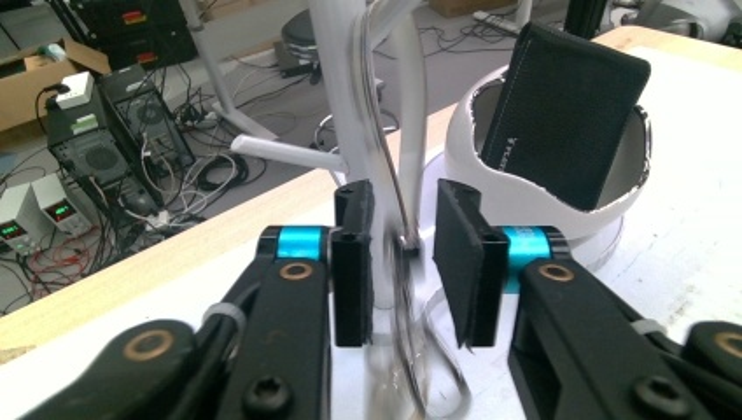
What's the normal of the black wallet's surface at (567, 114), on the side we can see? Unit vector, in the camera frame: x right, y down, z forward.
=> [0.11, 0.31, -0.94]
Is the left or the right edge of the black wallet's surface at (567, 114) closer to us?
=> left
